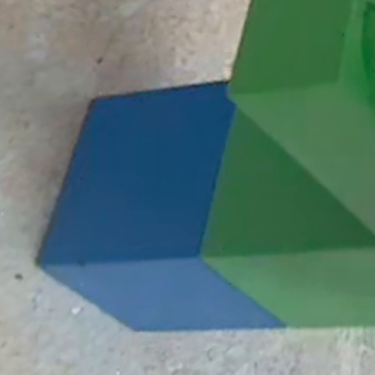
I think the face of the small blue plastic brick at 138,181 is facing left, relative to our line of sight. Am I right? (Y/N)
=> Y
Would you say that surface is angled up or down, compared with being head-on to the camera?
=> Up
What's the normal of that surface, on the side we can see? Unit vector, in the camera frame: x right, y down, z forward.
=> [-0.53, -0.41, -0.75]
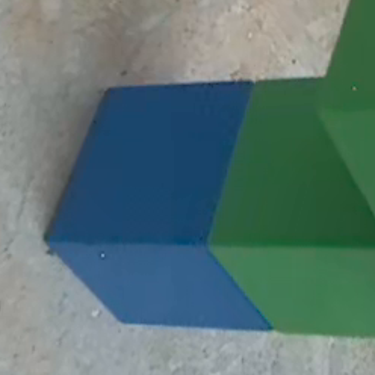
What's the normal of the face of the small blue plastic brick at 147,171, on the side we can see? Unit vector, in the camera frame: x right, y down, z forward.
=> [-0.47, -0.50, -0.73]
